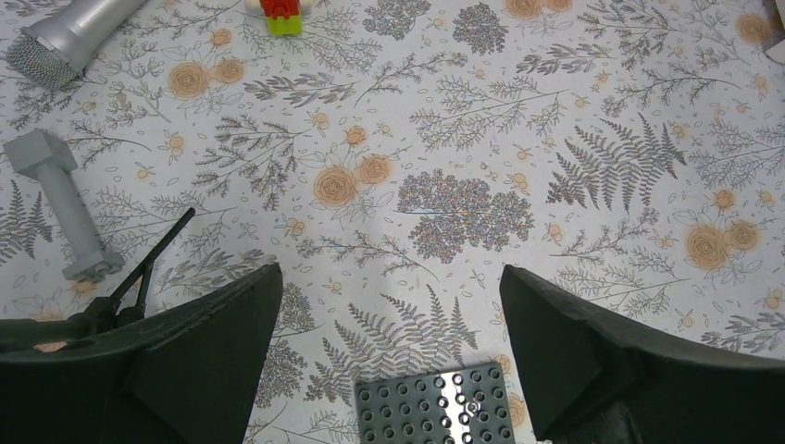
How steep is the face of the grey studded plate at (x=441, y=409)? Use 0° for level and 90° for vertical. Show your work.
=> Normal (right, down, forward): (0.05, -0.22, -0.97)
Up: (0.05, -0.21, -0.98)
Result: 1 degree
